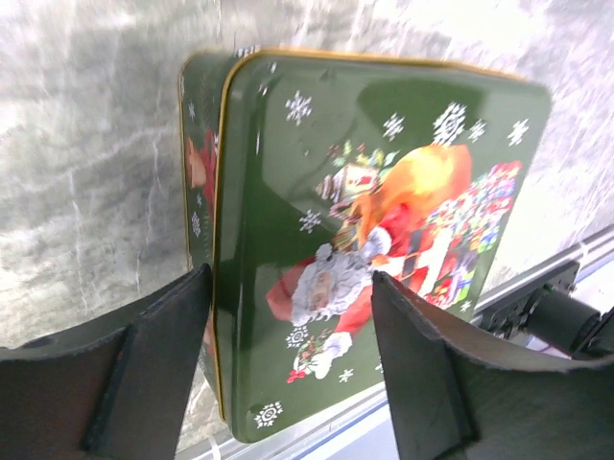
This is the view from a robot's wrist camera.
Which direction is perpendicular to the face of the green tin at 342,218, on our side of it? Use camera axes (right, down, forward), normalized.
[0.52, 0.42, -0.74]
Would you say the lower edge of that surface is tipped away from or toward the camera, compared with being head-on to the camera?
Away from the camera.
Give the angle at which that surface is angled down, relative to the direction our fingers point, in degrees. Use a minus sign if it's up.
-21
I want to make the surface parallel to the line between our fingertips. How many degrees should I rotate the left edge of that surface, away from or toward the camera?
Turn it away from the camera by 32 degrees.
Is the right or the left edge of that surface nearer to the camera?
The left edge.
